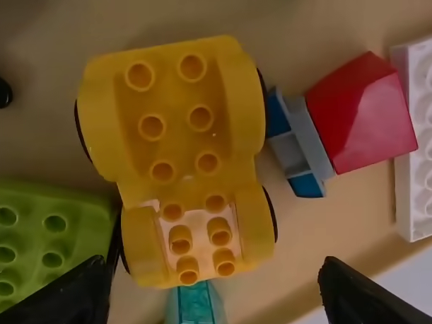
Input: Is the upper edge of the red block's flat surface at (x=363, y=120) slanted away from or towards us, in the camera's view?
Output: towards
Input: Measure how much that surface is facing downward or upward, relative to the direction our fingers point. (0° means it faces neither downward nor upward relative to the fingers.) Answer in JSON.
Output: {"direction": "down", "degrees": 2}
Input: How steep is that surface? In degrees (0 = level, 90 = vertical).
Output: 19°
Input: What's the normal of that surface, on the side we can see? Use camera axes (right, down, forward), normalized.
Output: (-0.16, 0.43, -0.89)
